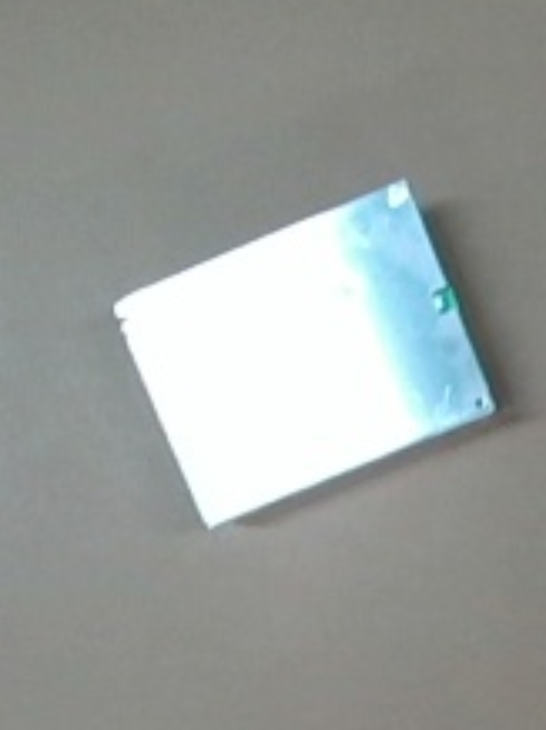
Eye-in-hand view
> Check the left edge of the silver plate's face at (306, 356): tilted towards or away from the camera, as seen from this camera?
away from the camera
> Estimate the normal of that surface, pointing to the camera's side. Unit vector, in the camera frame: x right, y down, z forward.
[-0.21, -0.06, -0.98]
